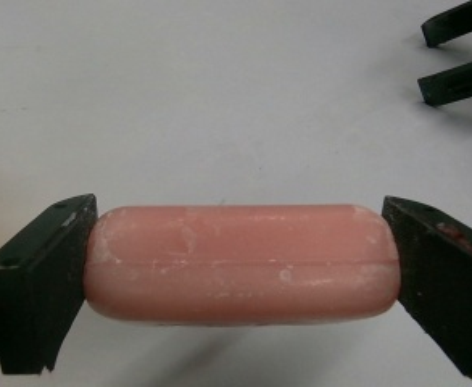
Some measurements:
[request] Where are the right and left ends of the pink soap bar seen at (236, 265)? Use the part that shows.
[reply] (398, 262) and (84, 268)
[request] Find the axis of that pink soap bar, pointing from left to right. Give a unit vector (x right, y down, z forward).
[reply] (1.00, -0.02, 0.10)
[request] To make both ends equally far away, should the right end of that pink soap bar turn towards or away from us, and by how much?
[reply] Turn it 6 deg towards us
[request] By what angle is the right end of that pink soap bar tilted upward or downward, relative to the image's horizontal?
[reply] 1 deg upward
